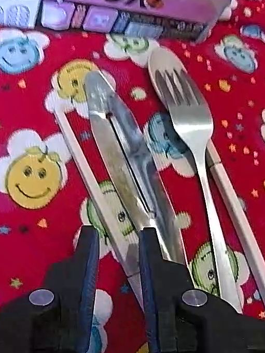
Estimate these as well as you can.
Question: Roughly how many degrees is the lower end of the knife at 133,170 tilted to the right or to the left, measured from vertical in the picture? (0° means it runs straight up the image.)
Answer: right by 26 degrees

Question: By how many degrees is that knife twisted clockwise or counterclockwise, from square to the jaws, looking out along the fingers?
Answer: CCW by 30 degrees

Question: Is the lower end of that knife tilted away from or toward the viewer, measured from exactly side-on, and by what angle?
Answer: toward by 19 degrees

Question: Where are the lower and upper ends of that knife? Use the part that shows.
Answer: 180,266 and 86,74

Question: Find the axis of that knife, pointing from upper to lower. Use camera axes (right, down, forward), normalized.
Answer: x=0.42, y=0.87, z=-0.27

